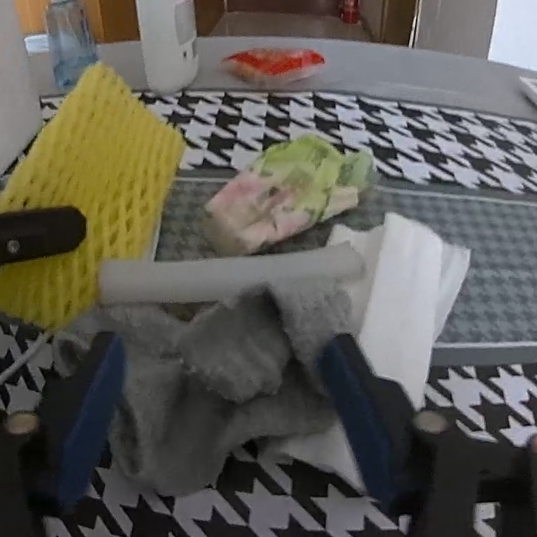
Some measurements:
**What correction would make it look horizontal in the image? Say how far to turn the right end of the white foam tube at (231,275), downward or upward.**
Turn it downward by 7 degrees

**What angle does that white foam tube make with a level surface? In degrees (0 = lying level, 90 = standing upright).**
6 degrees

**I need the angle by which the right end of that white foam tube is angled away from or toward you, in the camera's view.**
Away from me by 13 degrees

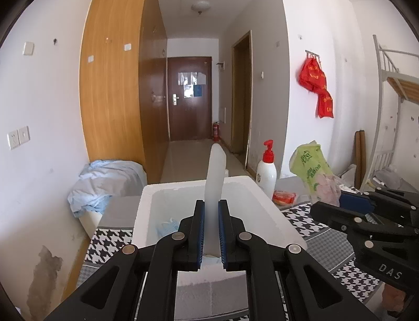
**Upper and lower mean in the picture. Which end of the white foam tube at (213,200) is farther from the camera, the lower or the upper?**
The upper end

